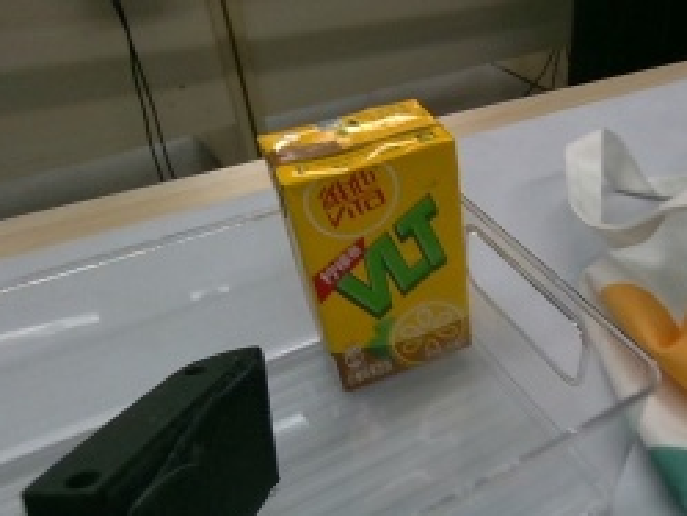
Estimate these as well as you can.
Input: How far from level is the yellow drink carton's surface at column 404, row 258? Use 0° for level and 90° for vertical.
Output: 90 deg
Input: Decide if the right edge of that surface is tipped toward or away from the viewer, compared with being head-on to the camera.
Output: away from the viewer
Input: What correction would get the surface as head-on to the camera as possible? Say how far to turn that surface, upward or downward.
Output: turn it upward by 35 deg
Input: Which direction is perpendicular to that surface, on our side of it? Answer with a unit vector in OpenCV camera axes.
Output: [0.28, 0.54, -0.80]
